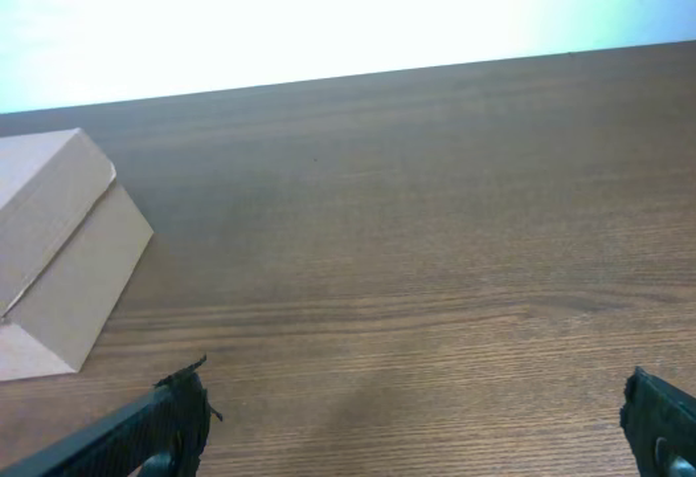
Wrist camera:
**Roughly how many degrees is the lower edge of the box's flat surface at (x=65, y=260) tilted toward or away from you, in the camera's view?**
7° toward me

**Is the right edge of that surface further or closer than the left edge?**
Further

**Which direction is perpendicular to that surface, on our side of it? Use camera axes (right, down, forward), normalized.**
(0.99, -0.08, -0.12)

